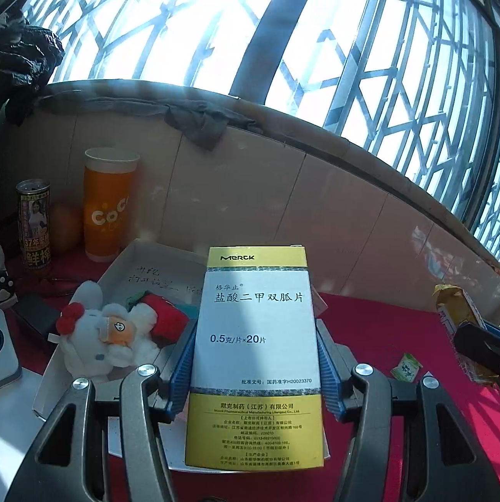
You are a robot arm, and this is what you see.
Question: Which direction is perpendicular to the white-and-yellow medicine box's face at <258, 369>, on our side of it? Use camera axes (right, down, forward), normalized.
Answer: (-0.06, -0.66, -0.75)

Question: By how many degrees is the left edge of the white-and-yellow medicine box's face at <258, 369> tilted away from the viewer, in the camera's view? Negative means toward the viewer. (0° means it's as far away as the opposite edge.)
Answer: 2

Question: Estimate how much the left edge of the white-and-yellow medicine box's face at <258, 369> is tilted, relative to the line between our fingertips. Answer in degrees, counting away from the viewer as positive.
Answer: 3

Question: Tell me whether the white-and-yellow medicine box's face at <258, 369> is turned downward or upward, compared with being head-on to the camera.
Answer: upward

